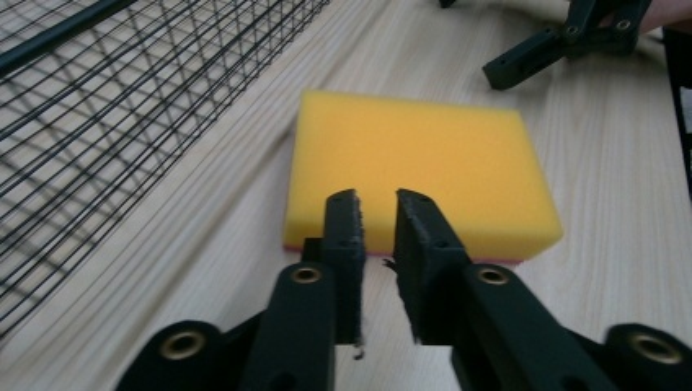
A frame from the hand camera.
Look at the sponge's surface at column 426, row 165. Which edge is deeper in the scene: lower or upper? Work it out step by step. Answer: Normal (right, down, forward): (0.13, -0.50, -0.85)
Result: the upper edge
